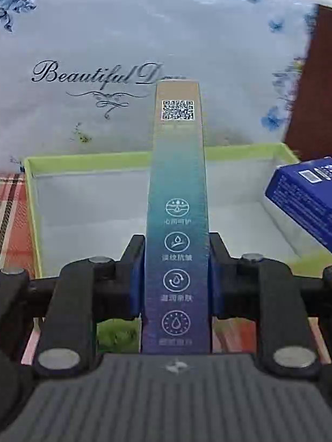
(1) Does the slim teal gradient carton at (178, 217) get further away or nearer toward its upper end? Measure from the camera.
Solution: further away
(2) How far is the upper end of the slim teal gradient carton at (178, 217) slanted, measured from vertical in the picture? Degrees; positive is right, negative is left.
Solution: 1
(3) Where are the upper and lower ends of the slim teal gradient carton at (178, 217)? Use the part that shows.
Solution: (181, 80) and (176, 353)
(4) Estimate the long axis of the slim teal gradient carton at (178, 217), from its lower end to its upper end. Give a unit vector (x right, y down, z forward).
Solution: x=0.04, y=-0.81, z=0.58
